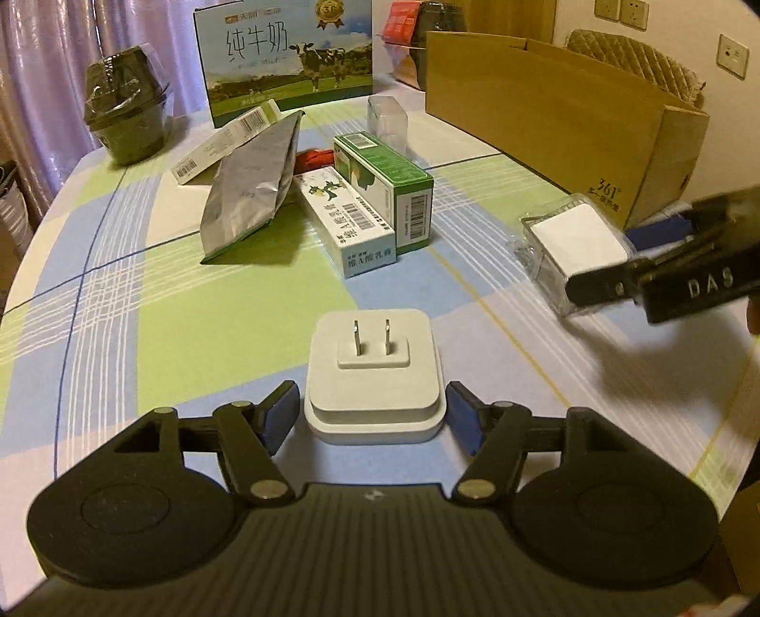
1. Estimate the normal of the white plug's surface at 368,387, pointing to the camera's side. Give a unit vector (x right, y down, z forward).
(-0.01, -0.66, -0.75)
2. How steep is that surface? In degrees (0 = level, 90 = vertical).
0°
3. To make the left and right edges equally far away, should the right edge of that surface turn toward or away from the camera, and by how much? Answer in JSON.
{"turn": "away", "degrees": 2}
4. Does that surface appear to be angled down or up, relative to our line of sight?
Up
